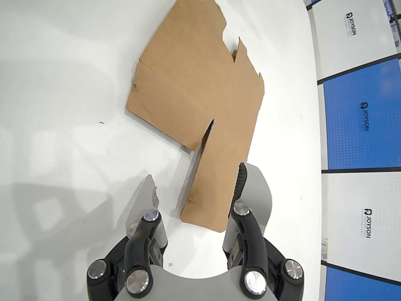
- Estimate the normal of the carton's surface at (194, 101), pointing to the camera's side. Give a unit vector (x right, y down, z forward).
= (0.60, -0.09, -0.80)
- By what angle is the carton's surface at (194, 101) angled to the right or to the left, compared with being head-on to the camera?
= 37 degrees to the right.
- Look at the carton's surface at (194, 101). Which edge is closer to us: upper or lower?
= The lower edge.
